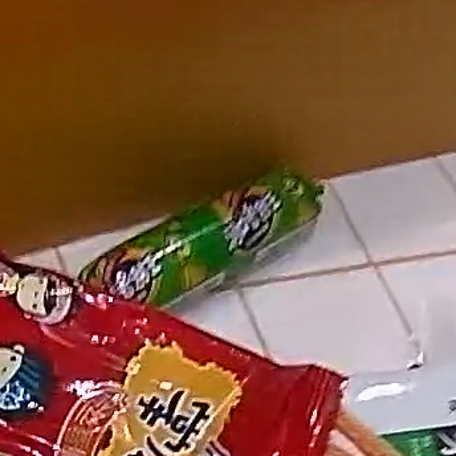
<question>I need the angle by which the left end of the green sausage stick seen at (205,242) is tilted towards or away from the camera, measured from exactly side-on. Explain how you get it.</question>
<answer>Ends: left (87,298); right (324,187)
Axis, right to left (right, down, forward): x=-0.74, y=0.35, z=-0.57
Result: towards the camera by 34°</answer>
